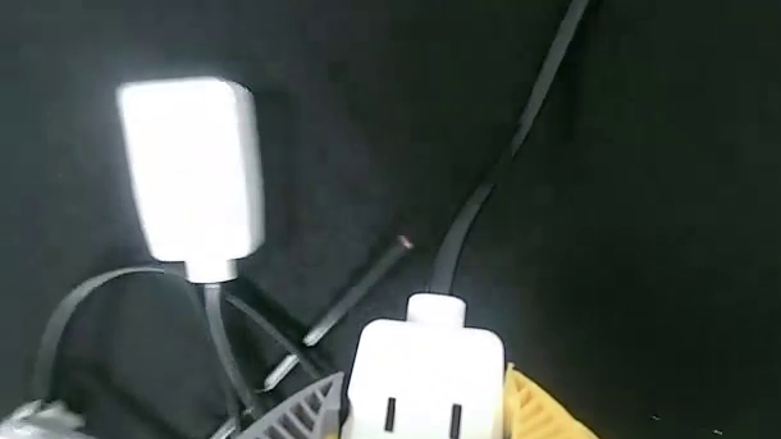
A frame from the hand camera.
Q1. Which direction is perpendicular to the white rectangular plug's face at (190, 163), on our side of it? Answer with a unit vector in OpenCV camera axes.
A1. x=-0.10, y=0.24, z=-0.97

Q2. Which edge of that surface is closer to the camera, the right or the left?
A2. right

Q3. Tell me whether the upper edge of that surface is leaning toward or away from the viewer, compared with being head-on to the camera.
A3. toward

